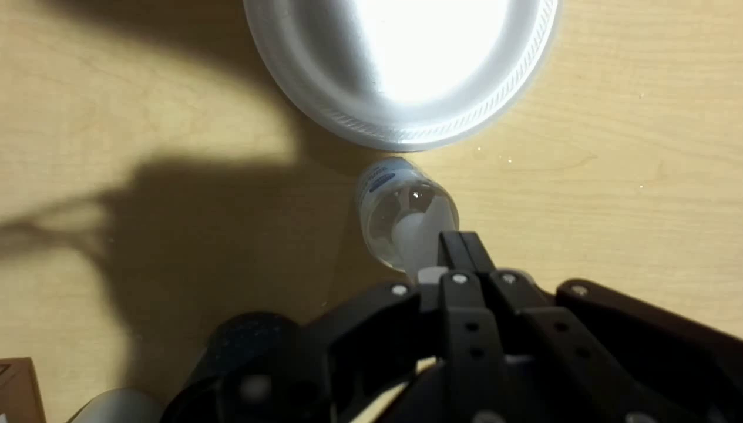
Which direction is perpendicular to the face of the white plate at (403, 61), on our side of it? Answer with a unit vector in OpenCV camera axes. x=0.10, y=0.19, z=-0.98
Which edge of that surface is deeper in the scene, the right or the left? right
